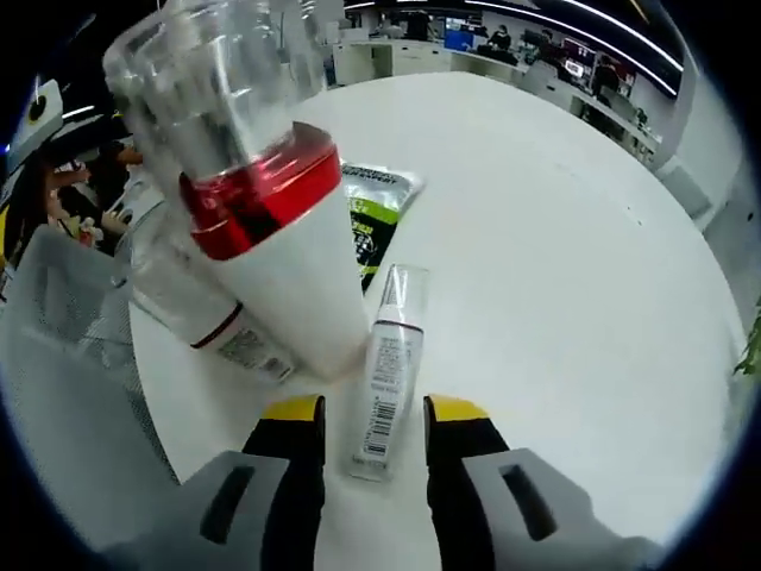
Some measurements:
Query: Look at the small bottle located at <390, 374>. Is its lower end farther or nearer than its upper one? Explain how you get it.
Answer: Ends: lower <367, 479>; upper <410, 266>
Axis, upper to lower (right, down, forward): (-0.20, 0.82, -0.54)
Result: nearer
